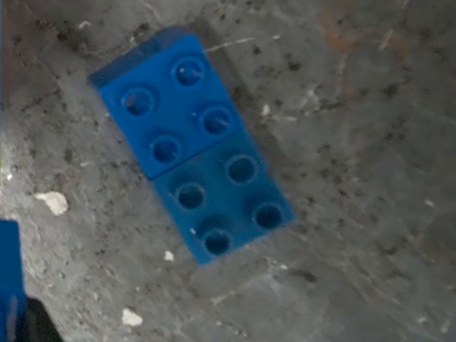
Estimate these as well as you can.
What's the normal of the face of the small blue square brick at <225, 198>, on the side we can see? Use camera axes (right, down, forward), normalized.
x=0.41, y=0.33, z=-0.85
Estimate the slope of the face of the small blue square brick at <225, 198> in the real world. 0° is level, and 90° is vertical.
2 degrees
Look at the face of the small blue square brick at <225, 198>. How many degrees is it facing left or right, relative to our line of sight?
26 degrees right
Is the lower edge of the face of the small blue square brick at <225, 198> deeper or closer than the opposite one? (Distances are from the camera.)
Deeper
